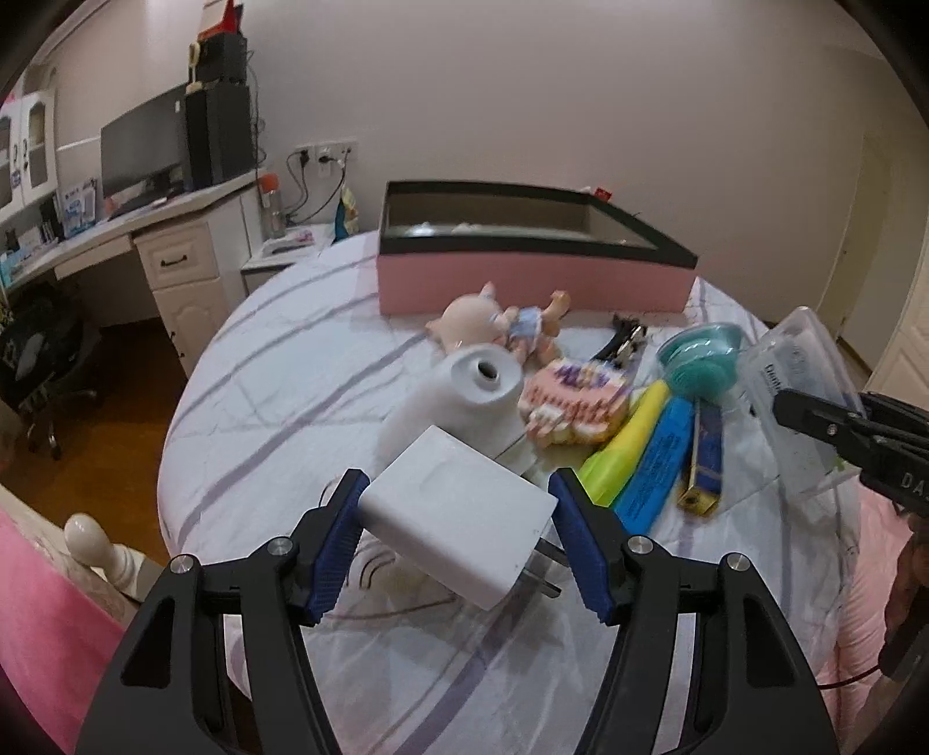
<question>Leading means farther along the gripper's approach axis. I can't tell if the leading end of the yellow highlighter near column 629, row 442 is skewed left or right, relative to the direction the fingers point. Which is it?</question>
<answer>Right.</answer>
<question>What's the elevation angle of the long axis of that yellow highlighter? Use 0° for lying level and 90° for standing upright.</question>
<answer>2 deg.</answer>
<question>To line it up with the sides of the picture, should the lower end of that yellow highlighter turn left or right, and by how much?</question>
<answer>Turn it right by 33 deg.</answer>
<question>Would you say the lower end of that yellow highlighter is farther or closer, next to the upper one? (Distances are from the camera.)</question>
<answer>Closer.</answer>
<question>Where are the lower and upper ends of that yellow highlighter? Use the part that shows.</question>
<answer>column 589, row 500 and column 664, row 382</answer>
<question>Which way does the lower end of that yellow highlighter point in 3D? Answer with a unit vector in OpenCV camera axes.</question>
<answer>x=-0.68, y=0.41, z=-0.61</answer>
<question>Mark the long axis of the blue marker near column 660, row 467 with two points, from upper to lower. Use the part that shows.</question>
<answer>column 686, row 399 and column 628, row 533</answer>
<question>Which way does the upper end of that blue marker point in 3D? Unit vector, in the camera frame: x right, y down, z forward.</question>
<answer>x=0.65, y=-0.47, z=0.60</answer>
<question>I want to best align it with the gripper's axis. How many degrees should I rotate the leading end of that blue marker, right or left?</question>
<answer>Turn it left by 45 deg.</answer>
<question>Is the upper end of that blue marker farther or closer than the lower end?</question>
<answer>Farther.</answer>
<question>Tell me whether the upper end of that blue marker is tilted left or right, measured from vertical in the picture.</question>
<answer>Right.</answer>
